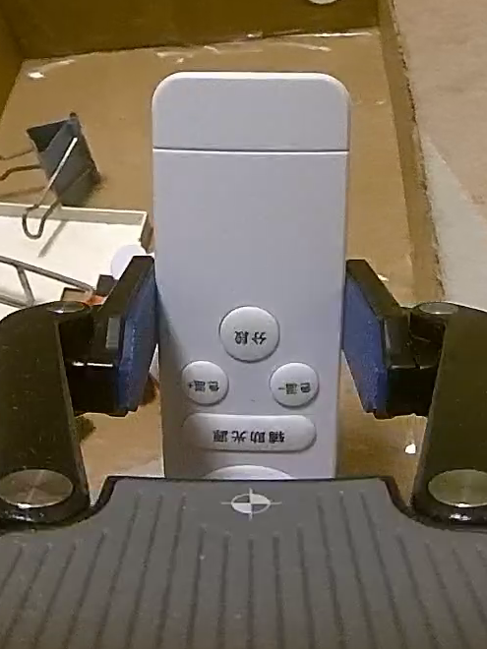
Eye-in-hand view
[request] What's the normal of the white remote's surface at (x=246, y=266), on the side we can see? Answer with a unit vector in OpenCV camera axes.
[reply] x=-0.05, y=0.27, z=-0.96
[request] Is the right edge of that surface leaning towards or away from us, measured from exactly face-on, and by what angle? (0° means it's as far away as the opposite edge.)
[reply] 2 deg towards us
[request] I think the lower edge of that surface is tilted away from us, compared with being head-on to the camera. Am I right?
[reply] yes
